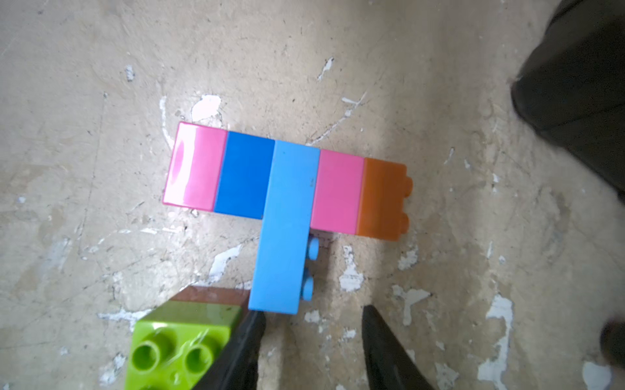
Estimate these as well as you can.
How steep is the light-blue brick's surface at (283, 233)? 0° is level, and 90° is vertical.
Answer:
0 degrees
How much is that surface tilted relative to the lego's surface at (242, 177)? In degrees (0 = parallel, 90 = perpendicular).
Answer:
1 degree
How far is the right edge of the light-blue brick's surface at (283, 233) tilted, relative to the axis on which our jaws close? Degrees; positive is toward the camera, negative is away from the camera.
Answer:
-6
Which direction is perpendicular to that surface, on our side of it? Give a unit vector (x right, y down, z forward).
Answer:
[0.11, -0.08, -0.99]
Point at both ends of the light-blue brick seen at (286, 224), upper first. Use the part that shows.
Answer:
(300, 145) and (270, 312)
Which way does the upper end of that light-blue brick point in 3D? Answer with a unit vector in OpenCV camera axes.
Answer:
[0.18, -0.98, 0.10]
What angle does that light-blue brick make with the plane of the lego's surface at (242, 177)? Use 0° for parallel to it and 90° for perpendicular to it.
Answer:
1 degree
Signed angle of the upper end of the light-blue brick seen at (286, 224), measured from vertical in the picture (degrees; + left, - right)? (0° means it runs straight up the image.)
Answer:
-10
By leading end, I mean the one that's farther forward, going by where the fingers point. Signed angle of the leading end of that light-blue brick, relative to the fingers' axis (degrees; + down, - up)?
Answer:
-57
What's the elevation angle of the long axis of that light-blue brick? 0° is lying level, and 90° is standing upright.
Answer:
0 degrees
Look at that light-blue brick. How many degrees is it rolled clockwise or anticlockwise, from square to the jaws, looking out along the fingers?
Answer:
clockwise by 12 degrees
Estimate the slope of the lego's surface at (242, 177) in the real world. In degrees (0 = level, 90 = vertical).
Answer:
1 degree
